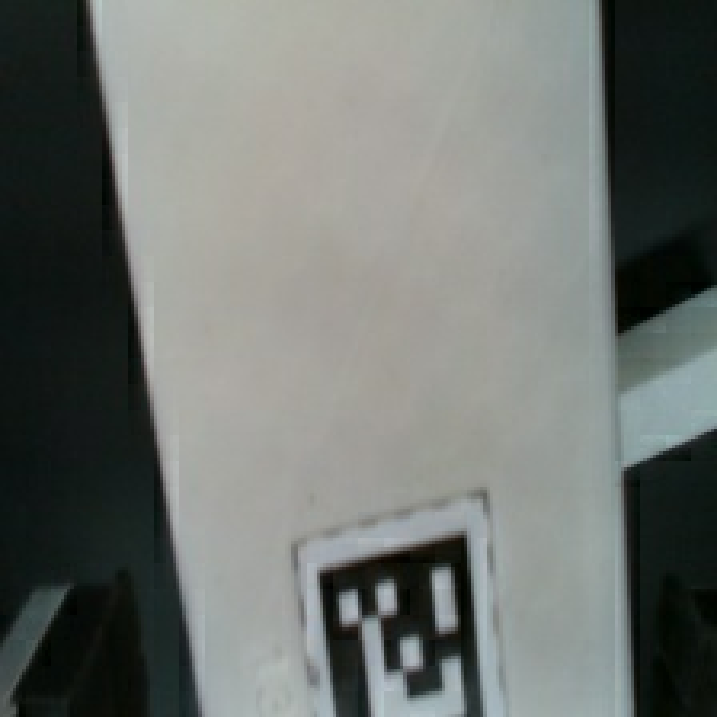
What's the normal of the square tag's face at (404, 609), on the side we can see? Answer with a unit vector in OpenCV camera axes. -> [-0.09, 0.35, -0.93]
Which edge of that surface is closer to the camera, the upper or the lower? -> upper
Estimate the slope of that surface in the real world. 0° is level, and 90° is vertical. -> 3 degrees
